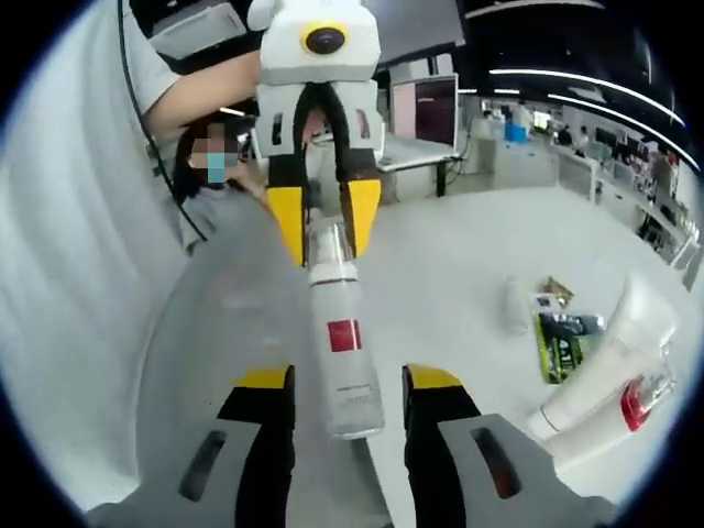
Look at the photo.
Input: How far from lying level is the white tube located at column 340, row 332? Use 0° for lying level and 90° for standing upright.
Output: 25 degrees
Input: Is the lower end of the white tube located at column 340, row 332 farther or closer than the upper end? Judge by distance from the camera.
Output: closer
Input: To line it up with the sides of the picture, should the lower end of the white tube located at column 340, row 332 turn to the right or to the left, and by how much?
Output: turn it 9 degrees to the left
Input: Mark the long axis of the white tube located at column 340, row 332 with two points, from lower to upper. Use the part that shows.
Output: column 358, row 438 and column 324, row 224
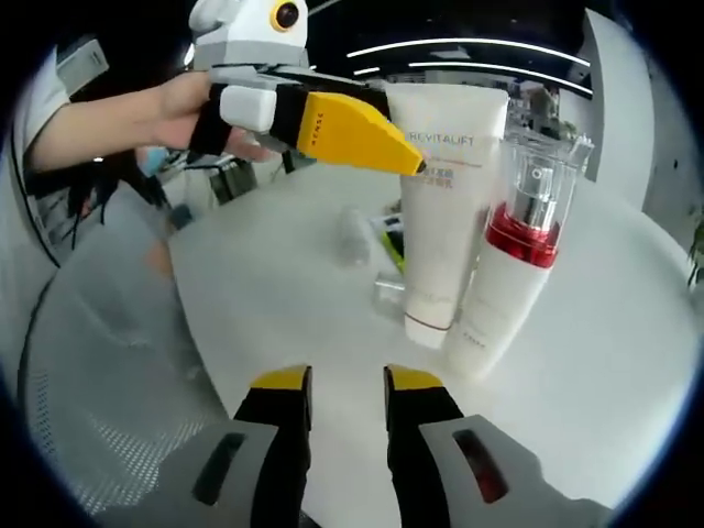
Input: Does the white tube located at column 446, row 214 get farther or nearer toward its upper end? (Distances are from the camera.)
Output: nearer
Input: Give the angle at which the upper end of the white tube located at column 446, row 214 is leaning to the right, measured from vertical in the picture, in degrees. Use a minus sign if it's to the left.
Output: 9
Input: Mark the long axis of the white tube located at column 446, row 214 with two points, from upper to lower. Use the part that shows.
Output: column 457, row 83 and column 415, row 343
